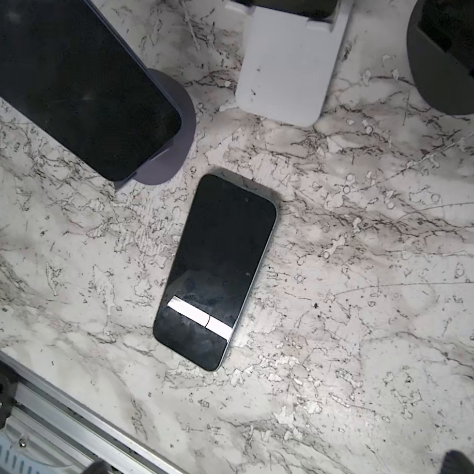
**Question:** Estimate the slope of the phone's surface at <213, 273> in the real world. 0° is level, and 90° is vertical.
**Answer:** 1°

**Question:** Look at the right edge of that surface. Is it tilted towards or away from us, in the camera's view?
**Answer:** Towards

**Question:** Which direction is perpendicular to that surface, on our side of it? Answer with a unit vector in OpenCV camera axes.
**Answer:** (-0.35, 0.03, -0.94)

